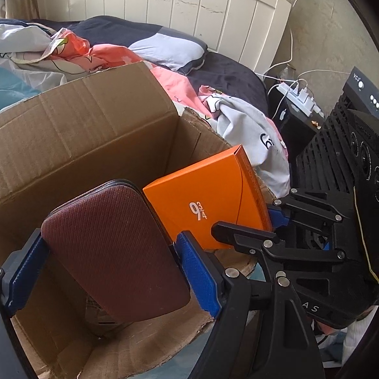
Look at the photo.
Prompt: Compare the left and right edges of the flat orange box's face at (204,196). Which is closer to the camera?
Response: right

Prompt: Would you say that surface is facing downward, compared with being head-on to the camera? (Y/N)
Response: Y

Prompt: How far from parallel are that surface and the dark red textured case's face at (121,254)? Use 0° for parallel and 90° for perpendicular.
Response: 46°

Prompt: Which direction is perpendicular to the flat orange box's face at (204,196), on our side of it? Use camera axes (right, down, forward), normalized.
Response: [-0.40, 0.50, -0.77]

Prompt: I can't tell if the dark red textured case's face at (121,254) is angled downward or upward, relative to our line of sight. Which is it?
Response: down

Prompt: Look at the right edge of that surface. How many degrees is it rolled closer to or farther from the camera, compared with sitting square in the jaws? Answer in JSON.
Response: {"direction": "closer", "degrees": 2}

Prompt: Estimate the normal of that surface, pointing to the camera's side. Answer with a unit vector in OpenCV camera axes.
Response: [0.34, 0.29, -0.90]

